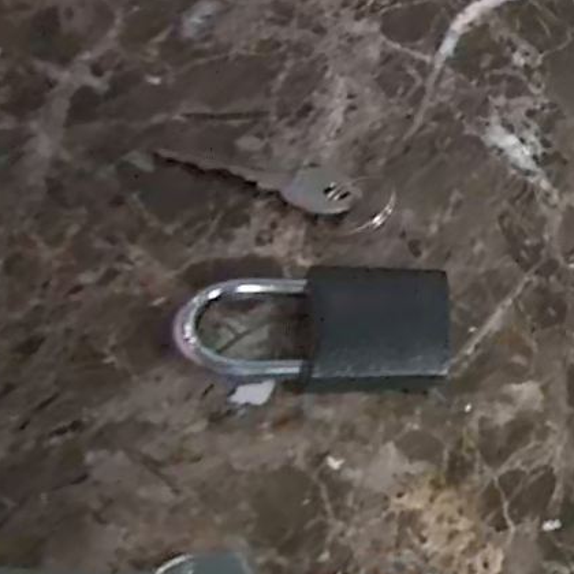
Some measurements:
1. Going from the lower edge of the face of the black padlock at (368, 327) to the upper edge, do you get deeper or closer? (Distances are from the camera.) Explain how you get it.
Normal (right, down, forward): [0.11, -0.47, -0.87]
Result: Deeper
